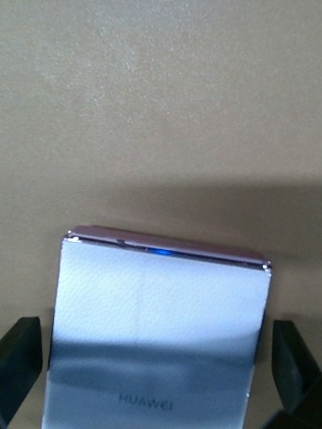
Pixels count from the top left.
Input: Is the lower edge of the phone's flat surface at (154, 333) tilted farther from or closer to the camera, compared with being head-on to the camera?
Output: farther
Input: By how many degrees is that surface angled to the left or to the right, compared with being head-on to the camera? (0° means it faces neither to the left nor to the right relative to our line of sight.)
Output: 5° left
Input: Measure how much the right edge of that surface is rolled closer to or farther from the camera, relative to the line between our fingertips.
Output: 0°
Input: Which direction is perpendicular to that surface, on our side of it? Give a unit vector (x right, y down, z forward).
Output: [-0.06, 0.12, -0.99]
